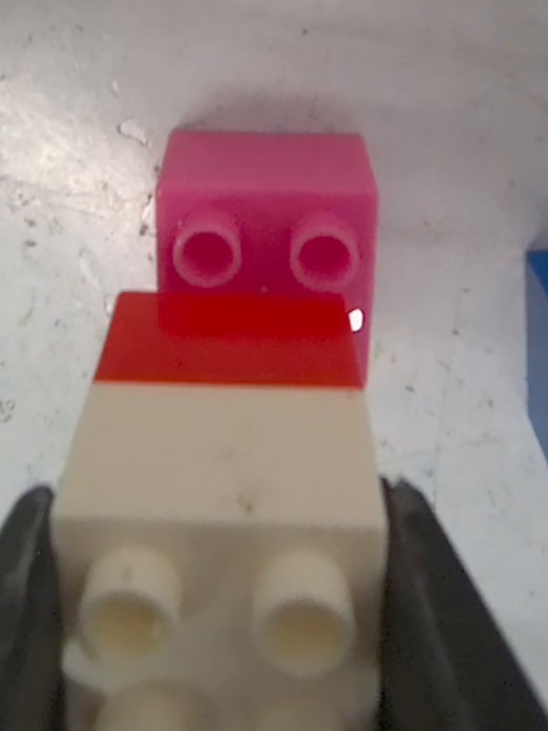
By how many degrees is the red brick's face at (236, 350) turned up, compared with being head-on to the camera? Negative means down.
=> 58
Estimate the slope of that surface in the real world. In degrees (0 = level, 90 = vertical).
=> 88°
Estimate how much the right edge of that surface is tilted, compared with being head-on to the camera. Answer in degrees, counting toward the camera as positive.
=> -2
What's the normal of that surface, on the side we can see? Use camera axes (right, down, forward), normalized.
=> [0.04, -0.84, -0.54]
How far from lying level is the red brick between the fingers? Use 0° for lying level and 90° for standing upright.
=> 2°
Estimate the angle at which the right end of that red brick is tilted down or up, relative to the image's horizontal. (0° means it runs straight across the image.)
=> Down by 1°
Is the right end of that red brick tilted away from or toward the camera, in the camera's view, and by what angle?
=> Away by 1°
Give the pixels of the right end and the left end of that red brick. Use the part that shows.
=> (366, 342) and (97, 339)
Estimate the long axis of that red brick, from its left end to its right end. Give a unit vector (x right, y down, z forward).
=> [1.00, 0.00, 0.06]
